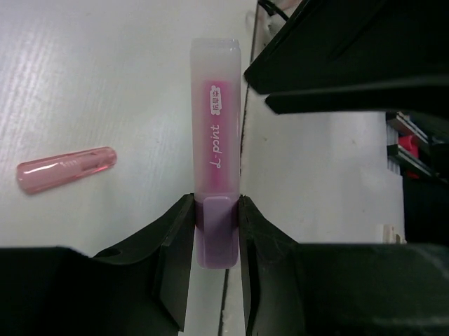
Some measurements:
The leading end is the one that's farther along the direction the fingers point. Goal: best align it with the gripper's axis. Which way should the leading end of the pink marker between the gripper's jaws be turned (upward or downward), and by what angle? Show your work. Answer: Ends: upper (215, 38); lower (219, 268)
Axis, lower to upper (right, down, forward): (-0.01, -0.98, -0.20)
Fingers: (0.00, -0.76, 0.65)
Result: turn it down by 51 deg
